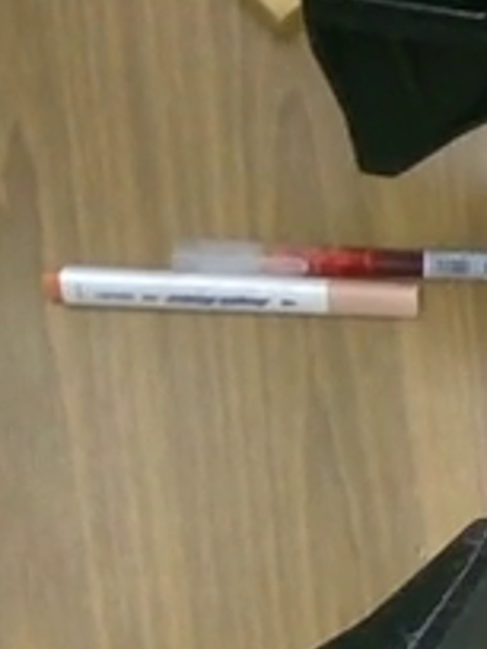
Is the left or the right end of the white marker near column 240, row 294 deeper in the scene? left
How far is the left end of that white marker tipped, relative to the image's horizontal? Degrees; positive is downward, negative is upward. -2
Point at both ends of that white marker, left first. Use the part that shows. column 45, row 286 and column 418, row 302
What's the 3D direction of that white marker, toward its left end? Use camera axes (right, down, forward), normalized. [-0.99, -0.03, 0.15]
